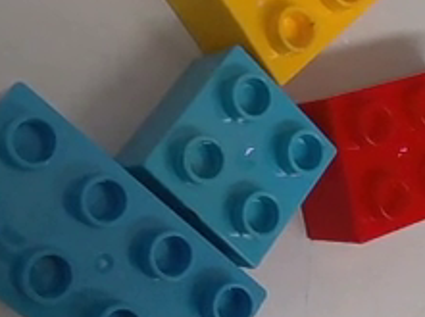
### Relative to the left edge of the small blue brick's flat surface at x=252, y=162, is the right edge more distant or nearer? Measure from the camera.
More distant

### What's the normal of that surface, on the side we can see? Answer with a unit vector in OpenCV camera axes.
(0.46, -0.06, -0.89)

